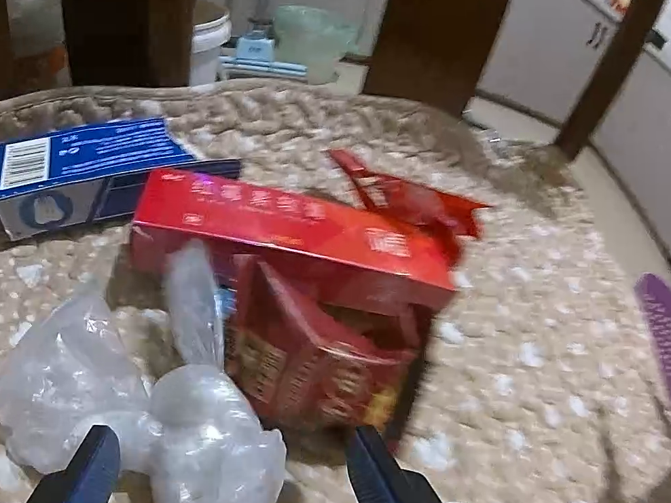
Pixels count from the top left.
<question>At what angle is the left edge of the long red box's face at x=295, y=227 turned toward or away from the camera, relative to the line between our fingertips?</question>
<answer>11° toward the camera.</answer>
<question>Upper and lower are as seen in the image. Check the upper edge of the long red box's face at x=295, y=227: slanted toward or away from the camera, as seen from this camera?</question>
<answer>Away from the camera.</answer>
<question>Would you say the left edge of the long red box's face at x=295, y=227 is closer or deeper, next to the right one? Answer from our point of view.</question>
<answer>Closer.</answer>
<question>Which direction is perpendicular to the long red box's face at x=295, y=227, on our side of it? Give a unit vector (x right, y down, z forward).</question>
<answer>x=0.38, y=-0.69, z=-0.61</answer>
